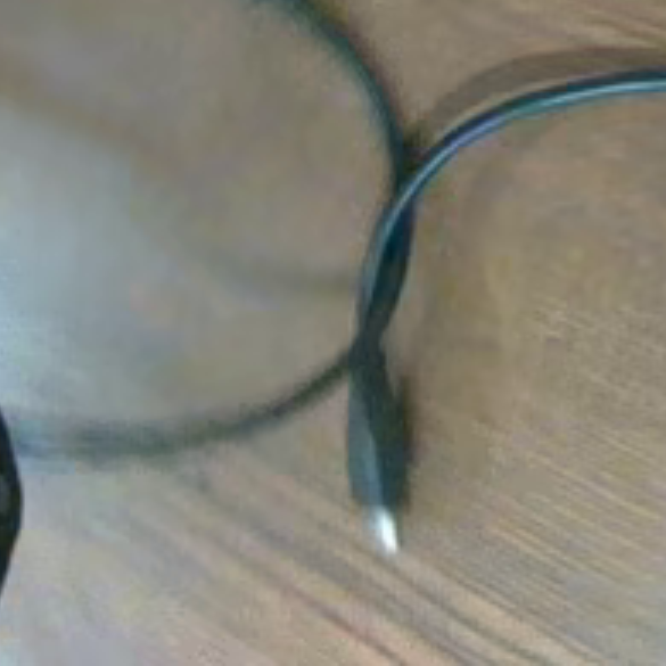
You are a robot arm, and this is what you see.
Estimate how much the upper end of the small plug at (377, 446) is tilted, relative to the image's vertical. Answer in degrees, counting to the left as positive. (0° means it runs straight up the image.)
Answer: 5
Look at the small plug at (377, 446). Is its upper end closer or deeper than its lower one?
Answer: Closer.
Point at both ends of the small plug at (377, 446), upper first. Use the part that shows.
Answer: (367, 342) and (387, 555)
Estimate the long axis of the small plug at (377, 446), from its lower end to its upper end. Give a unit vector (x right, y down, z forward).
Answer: x=-0.11, y=-0.99, z=-0.09
